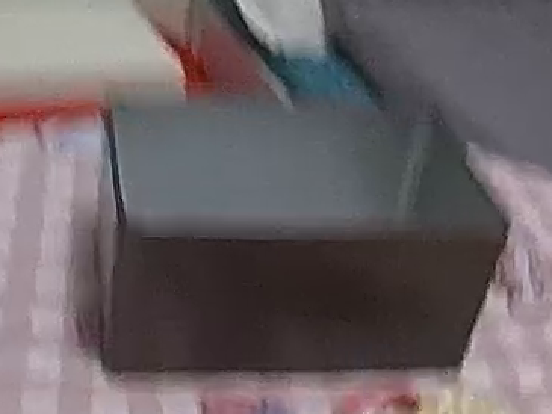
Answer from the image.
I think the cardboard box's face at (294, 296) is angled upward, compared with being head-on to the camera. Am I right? No.
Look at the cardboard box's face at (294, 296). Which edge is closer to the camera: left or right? Left.
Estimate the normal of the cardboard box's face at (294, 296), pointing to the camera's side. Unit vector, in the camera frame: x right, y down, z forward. x=0.21, y=0.54, z=-0.82
